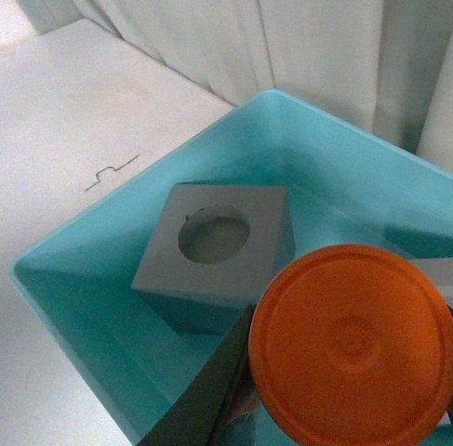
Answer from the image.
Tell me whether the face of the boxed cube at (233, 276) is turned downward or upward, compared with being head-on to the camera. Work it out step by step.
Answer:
Normal (right, down, forward): (-0.15, -0.59, -0.80)
Result: up
